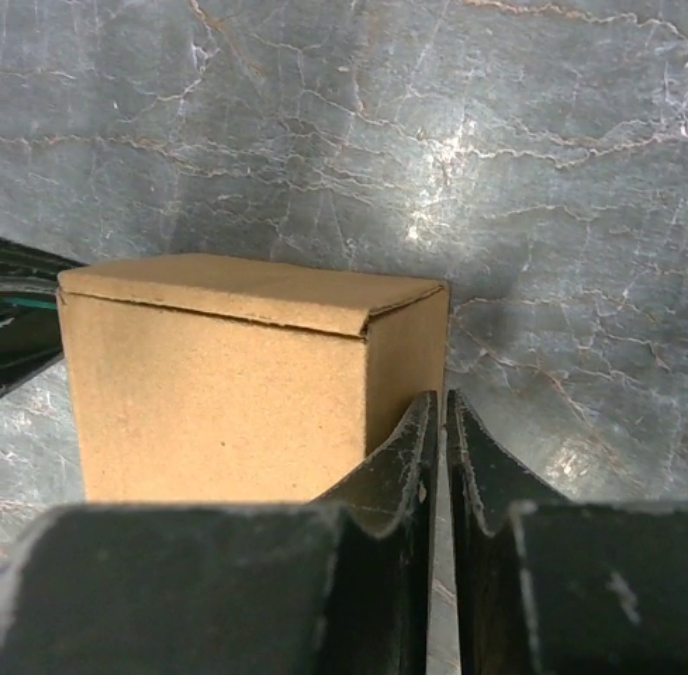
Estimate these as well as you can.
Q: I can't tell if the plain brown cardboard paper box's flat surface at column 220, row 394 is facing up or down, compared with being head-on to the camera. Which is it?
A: down
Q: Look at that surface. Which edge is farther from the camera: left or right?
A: left
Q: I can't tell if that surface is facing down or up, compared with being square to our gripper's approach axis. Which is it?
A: up
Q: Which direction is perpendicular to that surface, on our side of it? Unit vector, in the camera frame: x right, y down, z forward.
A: x=-0.45, y=0.27, z=-0.85
